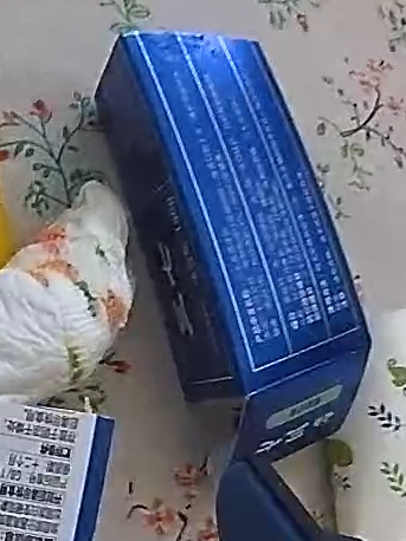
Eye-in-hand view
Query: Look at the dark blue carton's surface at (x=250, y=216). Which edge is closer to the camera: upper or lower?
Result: Lower.
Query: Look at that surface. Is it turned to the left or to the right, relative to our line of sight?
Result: Right.
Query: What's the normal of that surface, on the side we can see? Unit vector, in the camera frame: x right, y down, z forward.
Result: (0.54, -0.25, -0.80)
